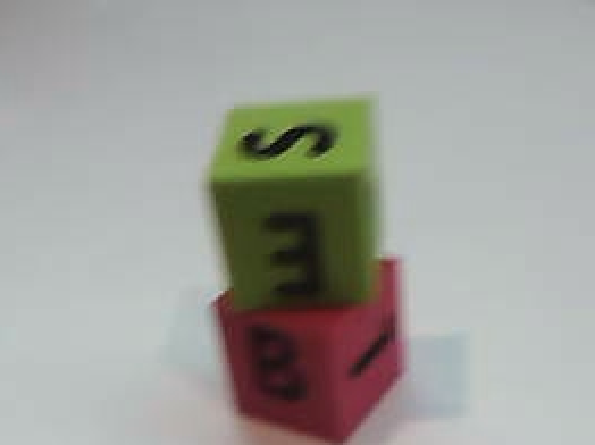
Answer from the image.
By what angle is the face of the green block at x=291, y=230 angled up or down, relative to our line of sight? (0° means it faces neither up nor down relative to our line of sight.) 34 degrees down
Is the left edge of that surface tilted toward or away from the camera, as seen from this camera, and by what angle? 6 degrees away
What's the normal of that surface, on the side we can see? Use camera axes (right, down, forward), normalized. [-0.08, 0.55, -0.83]
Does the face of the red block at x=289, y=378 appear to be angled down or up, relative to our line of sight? Down
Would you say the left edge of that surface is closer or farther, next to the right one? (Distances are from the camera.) Farther
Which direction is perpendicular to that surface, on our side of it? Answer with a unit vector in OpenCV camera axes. [-0.50, 0.47, -0.73]
